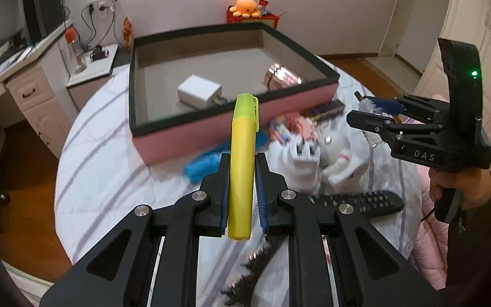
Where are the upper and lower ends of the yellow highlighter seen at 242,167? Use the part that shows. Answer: 246,93 and 238,240
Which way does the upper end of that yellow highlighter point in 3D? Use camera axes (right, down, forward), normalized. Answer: [0.04, -0.92, 0.39]
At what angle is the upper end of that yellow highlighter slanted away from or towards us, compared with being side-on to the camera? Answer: away by 22°
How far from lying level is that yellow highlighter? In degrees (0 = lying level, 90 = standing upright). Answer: 10°
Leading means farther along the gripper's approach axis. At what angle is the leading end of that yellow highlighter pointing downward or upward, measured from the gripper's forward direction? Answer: up by 39°
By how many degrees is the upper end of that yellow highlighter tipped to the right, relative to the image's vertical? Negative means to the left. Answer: 3
